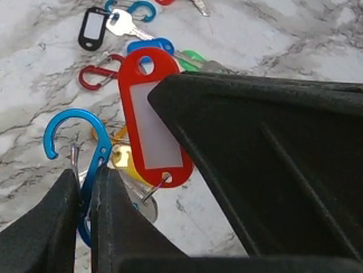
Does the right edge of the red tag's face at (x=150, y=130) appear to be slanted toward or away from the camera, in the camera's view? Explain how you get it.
Normal (right, down, forward): [-0.14, 0.22, -0.96]
Result: toward
